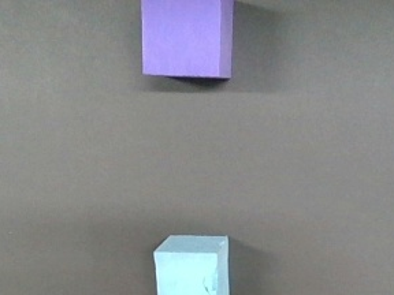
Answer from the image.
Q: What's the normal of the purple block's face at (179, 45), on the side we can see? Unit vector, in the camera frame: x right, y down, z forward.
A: [-0.20, 0.13, -0.97]
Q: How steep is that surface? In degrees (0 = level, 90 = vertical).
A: 3 degrees
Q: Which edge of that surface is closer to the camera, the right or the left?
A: the right edge
